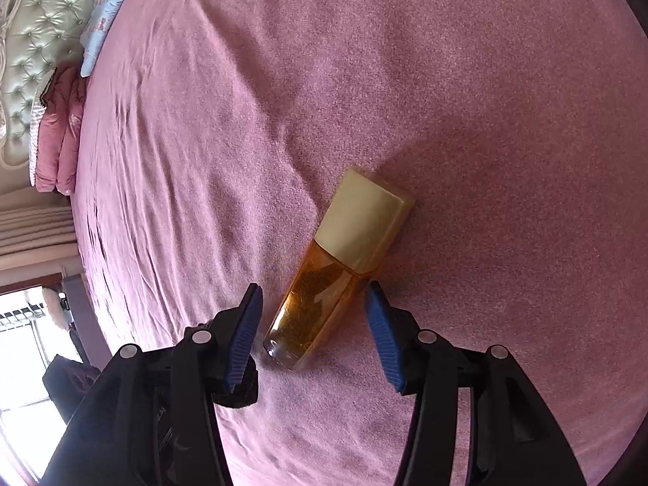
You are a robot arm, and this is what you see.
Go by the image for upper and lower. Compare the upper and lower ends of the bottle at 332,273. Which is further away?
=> Lower
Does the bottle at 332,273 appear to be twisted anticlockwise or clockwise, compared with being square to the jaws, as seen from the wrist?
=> Clockwise
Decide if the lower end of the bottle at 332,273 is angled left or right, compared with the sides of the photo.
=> Left
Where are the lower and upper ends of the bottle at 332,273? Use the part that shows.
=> 280,365 and 381,179
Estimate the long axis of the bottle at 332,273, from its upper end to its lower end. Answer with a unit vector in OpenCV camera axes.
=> [-0.39, 0.81, 0.44]
